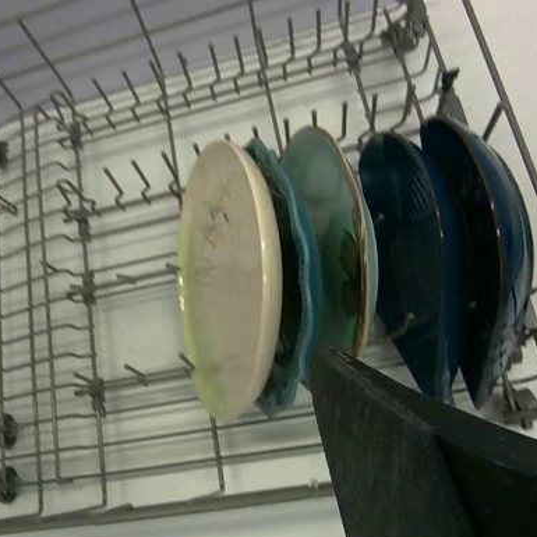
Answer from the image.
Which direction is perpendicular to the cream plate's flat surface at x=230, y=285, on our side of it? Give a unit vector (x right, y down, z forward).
[-0.93, 0.01, -0.36]

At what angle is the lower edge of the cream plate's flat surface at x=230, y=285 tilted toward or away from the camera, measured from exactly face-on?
3 degrees away from the camera

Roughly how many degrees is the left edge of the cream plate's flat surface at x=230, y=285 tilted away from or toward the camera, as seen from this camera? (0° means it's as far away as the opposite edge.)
73 degrees away from the camera

